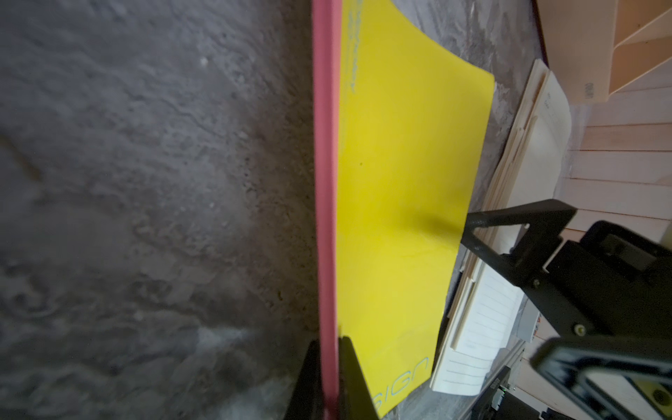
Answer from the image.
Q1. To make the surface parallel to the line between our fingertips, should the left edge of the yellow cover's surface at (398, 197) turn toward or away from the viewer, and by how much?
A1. Turn it away from the viewer by 39 degrees.

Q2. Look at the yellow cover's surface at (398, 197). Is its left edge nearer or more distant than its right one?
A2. Nearer.

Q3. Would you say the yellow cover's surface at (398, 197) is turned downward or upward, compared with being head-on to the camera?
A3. Downward.

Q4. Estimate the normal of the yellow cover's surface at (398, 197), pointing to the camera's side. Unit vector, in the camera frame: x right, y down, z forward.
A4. (0.65, 0.18, -0.74)

